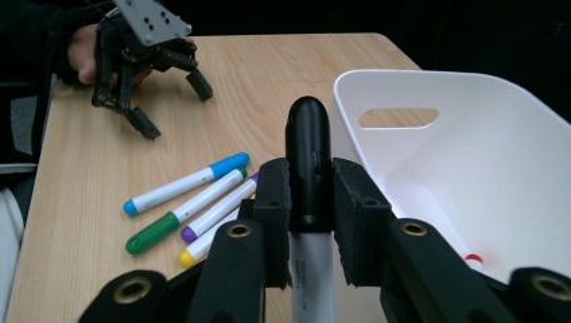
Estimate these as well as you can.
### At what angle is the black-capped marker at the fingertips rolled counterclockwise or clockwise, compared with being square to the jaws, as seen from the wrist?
3° CCW

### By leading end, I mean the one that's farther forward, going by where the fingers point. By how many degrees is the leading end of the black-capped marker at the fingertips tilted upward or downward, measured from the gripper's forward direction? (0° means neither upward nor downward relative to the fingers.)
56° up

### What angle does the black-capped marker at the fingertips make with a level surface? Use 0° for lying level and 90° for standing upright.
24°

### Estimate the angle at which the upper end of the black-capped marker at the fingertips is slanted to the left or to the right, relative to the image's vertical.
4° left

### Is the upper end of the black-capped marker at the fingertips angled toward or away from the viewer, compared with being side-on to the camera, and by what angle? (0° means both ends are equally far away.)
17° away

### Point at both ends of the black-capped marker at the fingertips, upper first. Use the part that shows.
(304, 96) and (314, 231)

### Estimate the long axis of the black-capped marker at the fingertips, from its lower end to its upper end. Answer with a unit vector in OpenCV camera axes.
x=-0.04, y=-0.96, z=0.28

